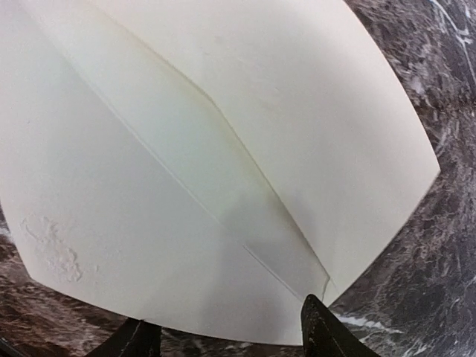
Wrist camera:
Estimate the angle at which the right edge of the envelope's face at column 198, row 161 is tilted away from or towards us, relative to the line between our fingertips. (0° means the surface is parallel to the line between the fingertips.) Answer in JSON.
{"direction": "away", "degrees": 12}

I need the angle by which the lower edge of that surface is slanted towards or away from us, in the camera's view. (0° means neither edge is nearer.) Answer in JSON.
{"direction": "away", "degrees": 2}

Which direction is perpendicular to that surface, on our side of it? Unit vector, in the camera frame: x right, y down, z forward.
x=0.23, y=0.10, z=-0.97

